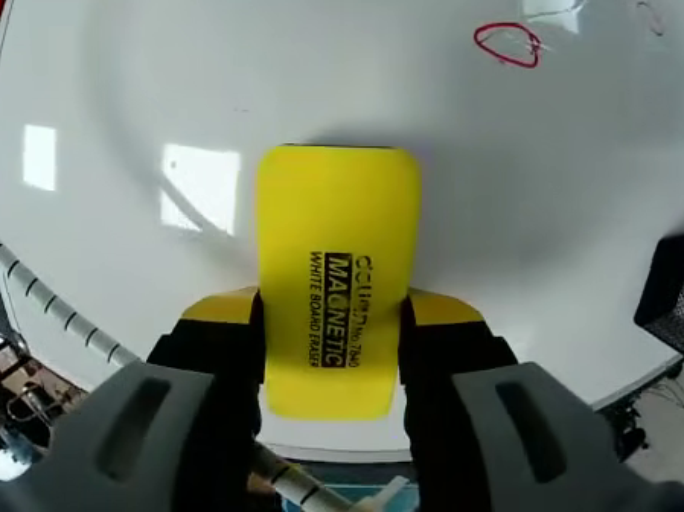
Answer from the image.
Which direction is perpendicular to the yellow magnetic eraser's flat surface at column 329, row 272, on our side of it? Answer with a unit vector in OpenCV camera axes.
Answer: [0.01, 0.34, -0.94]
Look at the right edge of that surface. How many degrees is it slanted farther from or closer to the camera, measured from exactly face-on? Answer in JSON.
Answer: {"direction": "closer", "degrees": 2}
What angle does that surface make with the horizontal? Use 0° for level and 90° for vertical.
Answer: 1°
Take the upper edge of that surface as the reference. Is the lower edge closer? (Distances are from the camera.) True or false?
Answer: false
